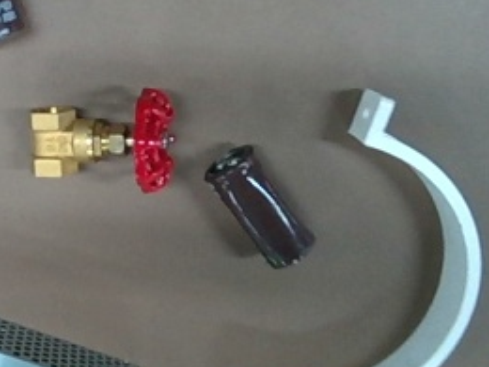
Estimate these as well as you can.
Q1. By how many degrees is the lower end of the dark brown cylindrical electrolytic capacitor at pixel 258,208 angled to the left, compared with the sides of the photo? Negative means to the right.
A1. -37

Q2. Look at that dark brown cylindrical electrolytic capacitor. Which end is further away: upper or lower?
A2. the lower end

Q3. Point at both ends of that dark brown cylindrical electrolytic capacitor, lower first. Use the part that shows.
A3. 298,260 and 220,157

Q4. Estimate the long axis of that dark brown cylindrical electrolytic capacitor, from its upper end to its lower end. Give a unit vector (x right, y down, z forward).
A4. (0.57, 0.77, 0.28)

